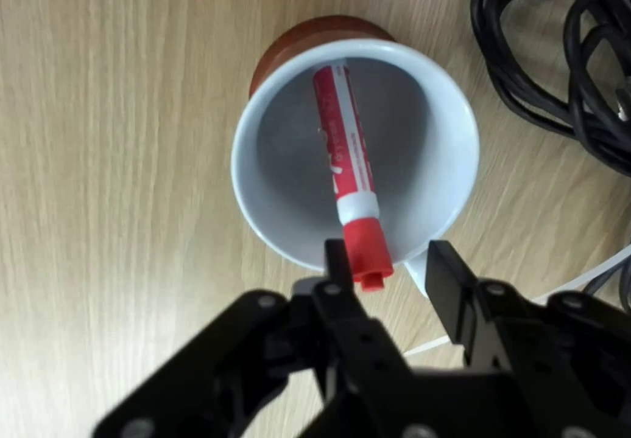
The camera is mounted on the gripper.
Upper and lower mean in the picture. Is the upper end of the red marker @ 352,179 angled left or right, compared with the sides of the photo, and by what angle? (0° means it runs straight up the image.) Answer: Left by 12°
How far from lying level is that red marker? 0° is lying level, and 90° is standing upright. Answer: 49°
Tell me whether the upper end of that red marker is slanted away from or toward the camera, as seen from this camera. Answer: Away from the camera
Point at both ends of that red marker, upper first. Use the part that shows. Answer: 327,65 and 375,290
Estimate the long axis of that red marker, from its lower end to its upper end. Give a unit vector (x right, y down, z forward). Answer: (-0.16, -0.92, 0.35)
